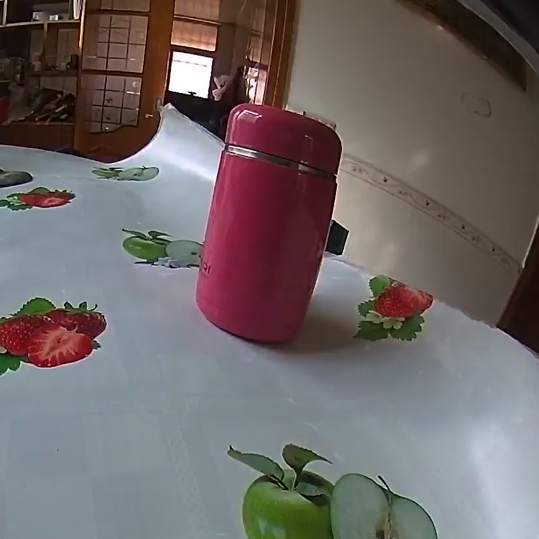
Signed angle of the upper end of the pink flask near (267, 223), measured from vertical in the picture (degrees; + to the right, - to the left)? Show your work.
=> Ends: upper (286, 110); lower (239, 336)
Result: 12
